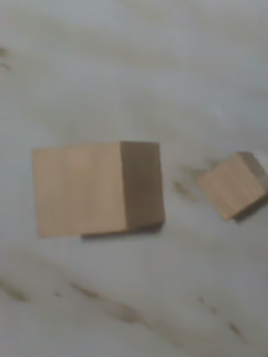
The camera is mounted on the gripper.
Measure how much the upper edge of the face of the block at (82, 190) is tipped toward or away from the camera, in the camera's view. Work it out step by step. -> Normal (right, down, forward): (-0.44, 0.04, -0.90)
Result: Toward by 4°
